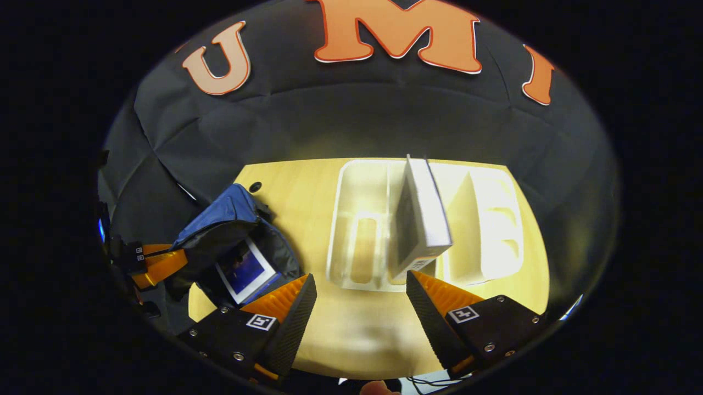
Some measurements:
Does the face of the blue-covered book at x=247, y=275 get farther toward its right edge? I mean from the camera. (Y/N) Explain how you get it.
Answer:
Normal (right, down, forward): x=-0.11, y=-0.57, z=-0.81
Result: N
